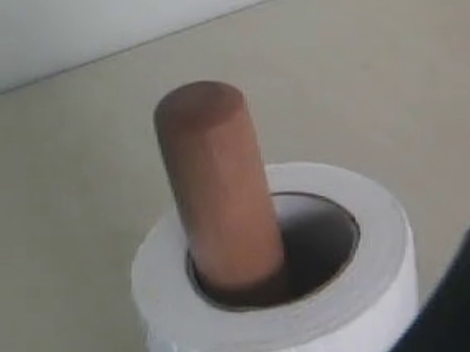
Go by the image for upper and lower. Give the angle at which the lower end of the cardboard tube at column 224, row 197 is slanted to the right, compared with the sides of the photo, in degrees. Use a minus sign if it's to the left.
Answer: 17
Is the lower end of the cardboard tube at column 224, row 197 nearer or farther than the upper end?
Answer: farther
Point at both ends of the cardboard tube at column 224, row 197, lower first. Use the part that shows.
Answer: column 258, row 311 and column 190, row 84
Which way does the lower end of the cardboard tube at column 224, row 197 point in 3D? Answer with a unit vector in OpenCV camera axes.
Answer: x=0.27, y=0.88, z=0.38
